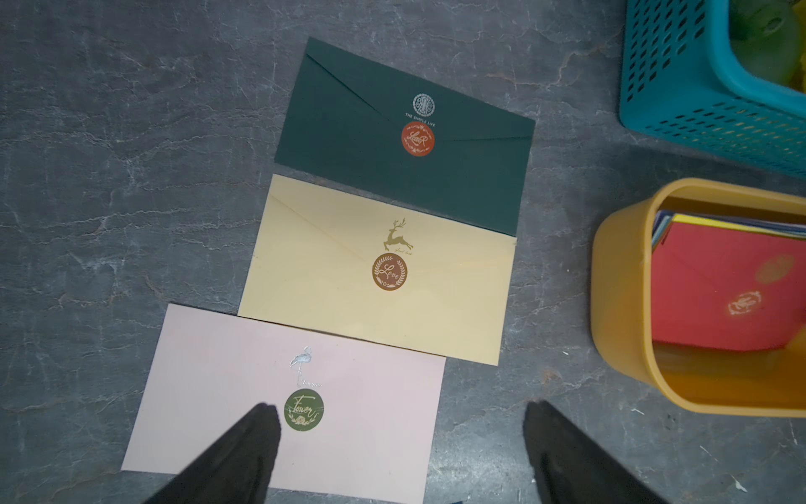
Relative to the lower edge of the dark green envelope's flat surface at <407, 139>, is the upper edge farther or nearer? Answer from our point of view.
Farther.
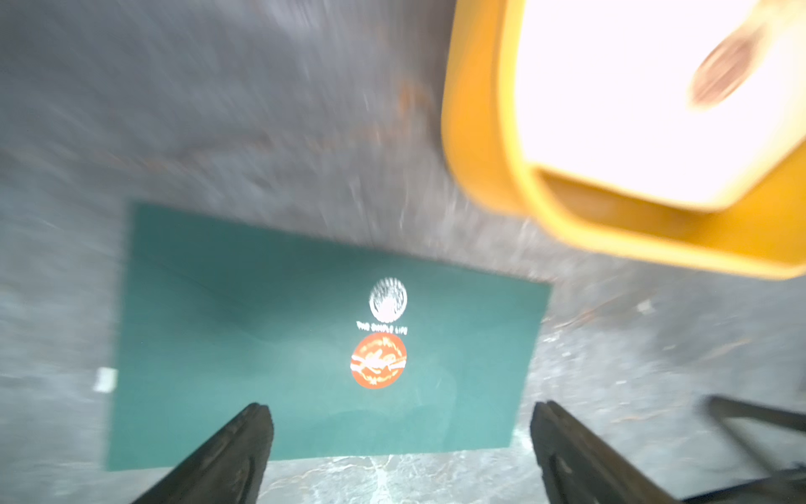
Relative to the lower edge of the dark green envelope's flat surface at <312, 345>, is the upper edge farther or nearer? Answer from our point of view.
Nearer.
